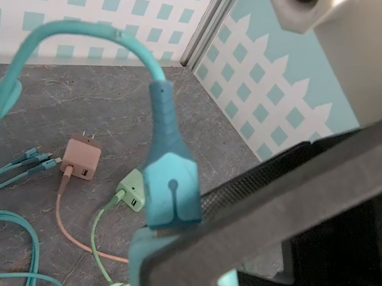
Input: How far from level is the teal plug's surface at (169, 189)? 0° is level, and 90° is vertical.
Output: 45°.
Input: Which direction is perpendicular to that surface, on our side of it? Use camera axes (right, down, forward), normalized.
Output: (0.03, -0.16, -0.99)
